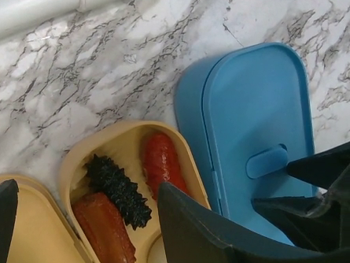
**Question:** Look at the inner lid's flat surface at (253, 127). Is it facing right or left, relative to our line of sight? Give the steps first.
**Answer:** Normal (right, down, forward): x=0.54, y=0.09, z=-0.84
Result: right

